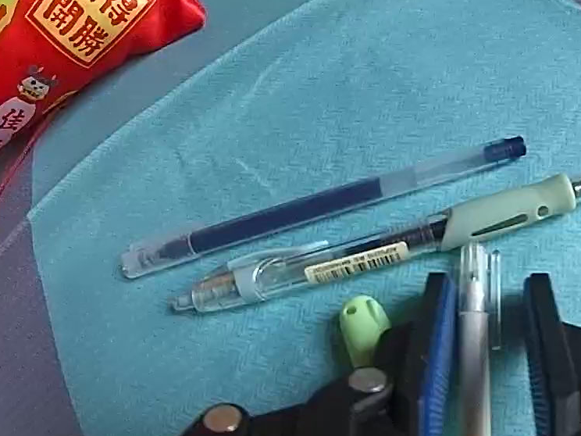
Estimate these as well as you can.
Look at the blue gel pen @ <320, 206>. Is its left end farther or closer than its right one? Farther
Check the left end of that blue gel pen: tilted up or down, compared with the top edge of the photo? Down
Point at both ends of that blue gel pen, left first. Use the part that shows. <121, 268> and <525, 144>
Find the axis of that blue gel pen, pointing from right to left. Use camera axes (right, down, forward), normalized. [-0.92, 0.28, 0.26]
